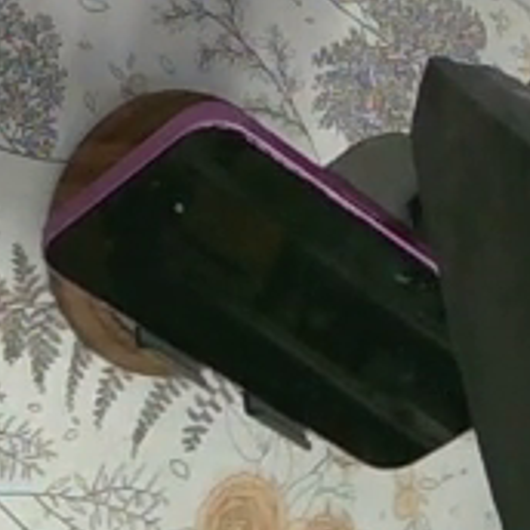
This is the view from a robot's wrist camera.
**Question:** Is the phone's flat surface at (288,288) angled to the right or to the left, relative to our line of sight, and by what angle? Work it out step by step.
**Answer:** Normal (right, down, forward): [0.17, 0.53, -0.83]
Result: to the right by 12°

